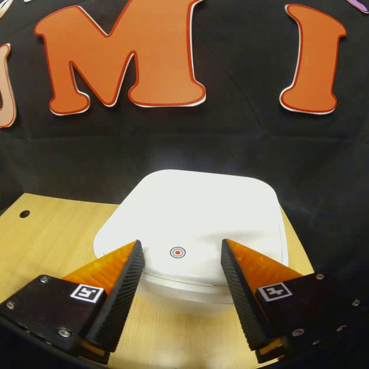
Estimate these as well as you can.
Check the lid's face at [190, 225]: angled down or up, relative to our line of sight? up
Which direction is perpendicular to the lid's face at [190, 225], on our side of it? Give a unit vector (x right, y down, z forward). [-0.01, -0.86, -0.52]
